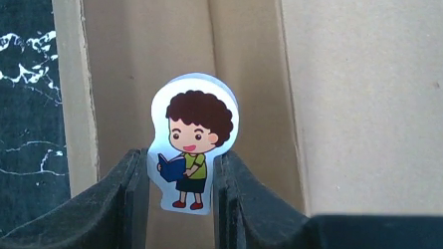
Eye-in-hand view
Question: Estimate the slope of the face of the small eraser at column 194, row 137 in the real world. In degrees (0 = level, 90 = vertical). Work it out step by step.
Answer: Normal (right, down, forward): [-0.02, 0.09, -1.00]
Up: [-0.19, 0.00, -0.98]
Result: 11 degrees

